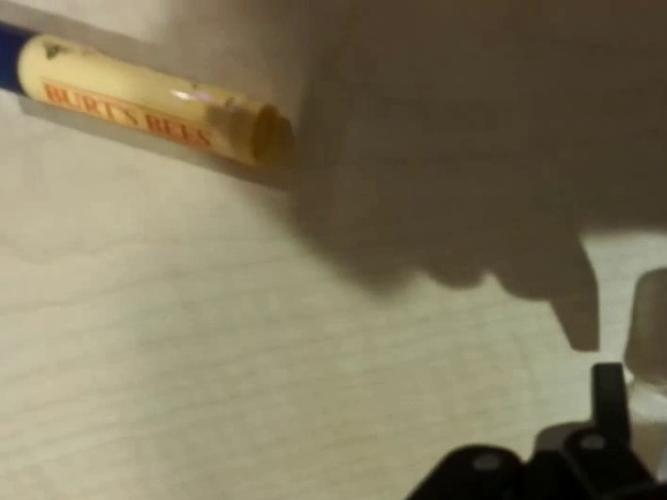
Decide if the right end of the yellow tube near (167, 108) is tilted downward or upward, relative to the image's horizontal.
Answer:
downward
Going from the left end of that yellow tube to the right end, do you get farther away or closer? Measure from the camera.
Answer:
closer
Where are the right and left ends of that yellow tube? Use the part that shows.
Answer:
(290, 147) and (18, 61)
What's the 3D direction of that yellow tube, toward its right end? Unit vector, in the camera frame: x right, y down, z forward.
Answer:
x=0.92, y=0.27, z=-0.28
